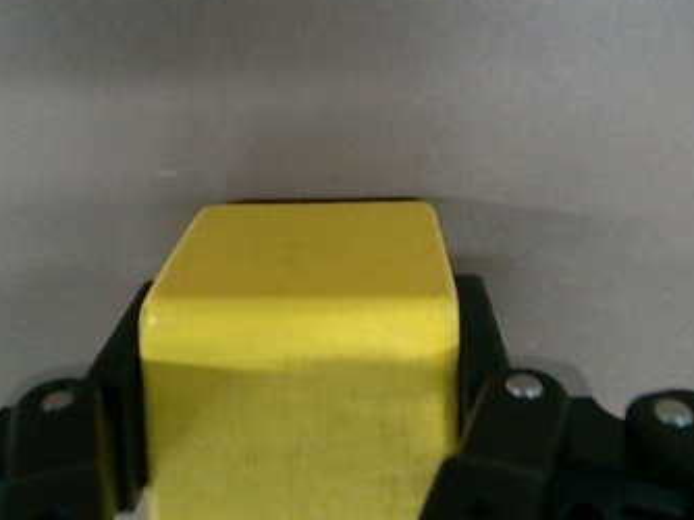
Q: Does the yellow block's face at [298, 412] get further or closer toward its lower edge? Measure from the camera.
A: Further.
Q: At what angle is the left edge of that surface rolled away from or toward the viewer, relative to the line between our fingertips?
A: Away by 1°.
